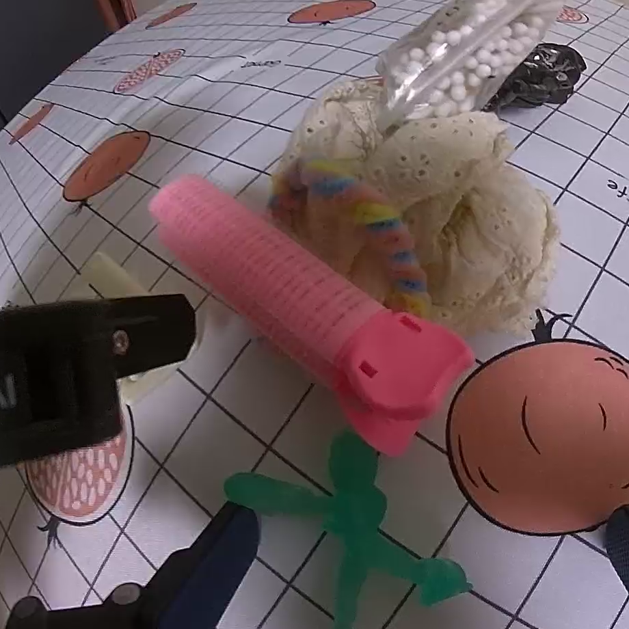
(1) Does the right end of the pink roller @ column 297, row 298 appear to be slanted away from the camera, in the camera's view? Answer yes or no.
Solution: No.
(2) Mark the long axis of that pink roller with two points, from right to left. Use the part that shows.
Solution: column 433, row 412 and column 165, row 184
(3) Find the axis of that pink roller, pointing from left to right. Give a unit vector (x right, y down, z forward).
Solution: [0.71, 0.60, -0.38]
